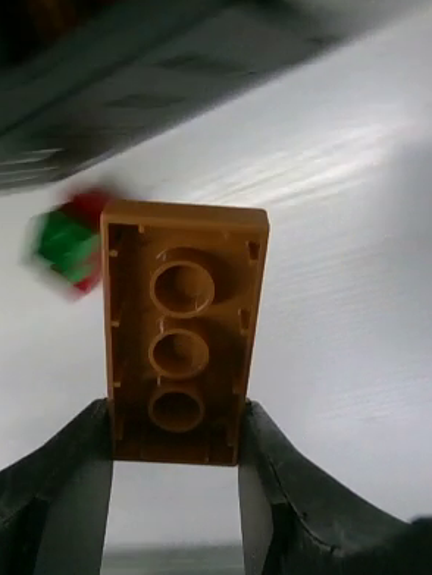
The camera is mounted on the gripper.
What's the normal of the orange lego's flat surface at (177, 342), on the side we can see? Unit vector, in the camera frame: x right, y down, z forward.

(-0.03, 0.41, -0.91)

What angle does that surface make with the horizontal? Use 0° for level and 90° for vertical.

25°

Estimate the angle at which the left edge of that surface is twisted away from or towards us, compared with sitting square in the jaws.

3° away

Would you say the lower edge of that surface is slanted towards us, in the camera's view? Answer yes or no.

no

